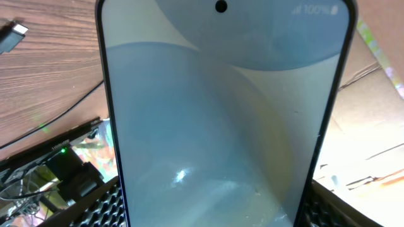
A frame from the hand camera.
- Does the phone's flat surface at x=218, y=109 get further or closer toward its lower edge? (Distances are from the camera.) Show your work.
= Normal (right, down, forward): (-0.07, 0.36, -0.93)
Result: Further.
